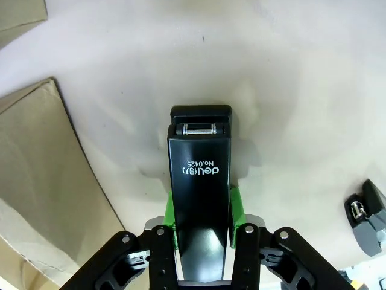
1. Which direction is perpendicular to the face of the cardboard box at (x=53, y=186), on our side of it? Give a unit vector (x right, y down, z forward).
x=0.98, y=-0.12, z=-0.15
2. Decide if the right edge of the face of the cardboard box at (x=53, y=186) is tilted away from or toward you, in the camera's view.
Away from me.
